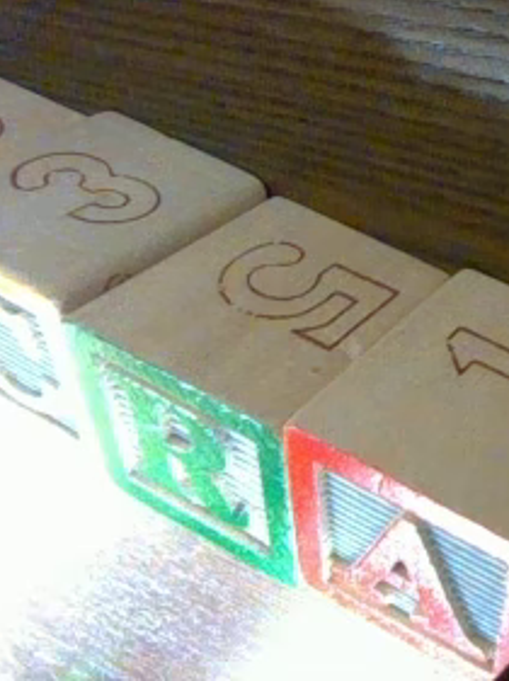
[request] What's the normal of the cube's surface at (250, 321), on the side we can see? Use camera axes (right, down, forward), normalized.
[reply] (-0.13, -0.69, -0.71)
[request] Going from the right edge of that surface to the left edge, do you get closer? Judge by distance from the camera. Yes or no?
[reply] no
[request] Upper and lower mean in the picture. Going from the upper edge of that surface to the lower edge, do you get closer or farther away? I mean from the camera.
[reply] closer
